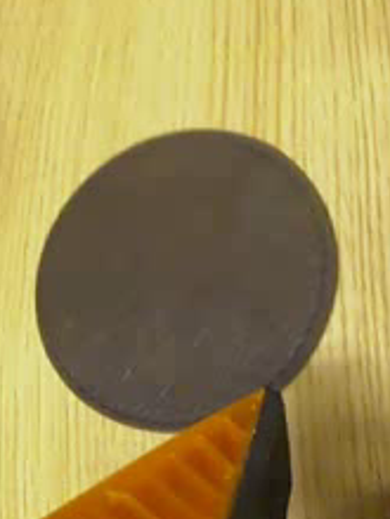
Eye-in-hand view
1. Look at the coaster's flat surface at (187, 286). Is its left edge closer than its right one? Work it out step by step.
Normal (right, down, forward): x=-0.48, y=-0.23, z=-0.85
Result: No.
